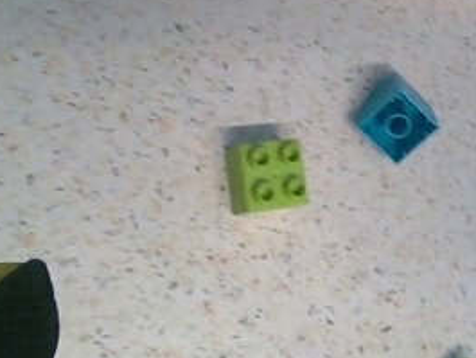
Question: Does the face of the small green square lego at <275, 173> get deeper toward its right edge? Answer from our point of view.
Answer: Yes.

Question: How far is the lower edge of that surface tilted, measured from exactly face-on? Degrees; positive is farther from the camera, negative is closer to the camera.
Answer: -6

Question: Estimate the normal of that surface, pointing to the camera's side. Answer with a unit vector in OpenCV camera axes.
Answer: [0.35, -0.10, -0.93]

